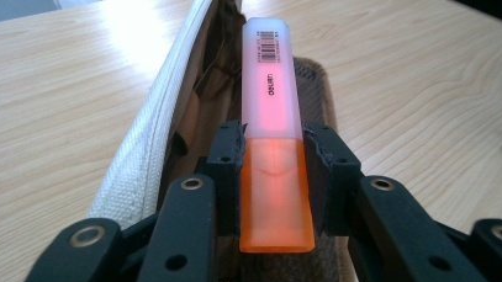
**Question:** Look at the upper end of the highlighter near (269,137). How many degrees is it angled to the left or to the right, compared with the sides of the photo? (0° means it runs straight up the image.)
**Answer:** left by 1 degree

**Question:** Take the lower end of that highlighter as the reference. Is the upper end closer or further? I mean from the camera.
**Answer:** further

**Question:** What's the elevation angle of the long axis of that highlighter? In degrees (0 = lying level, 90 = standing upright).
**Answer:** 11 degrees

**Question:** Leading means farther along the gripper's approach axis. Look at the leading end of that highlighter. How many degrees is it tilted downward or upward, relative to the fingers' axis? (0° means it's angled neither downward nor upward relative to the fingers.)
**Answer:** up by 45 degrees

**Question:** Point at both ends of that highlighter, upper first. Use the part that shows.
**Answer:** (267,17) and (271,252)

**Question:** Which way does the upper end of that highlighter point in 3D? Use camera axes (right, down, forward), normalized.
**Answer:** (0.01, -0.88, 0.48)

